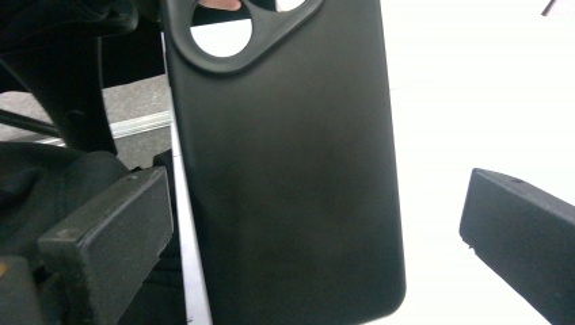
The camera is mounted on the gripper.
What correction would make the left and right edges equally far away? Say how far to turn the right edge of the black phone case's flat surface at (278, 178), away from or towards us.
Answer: turn it towards us by 5°
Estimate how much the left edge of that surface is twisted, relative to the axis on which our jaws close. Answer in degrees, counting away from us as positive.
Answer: -7
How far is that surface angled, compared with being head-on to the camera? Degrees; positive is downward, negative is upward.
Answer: 8
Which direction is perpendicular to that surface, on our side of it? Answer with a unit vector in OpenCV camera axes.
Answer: (0.12, 0.09, -0.99)
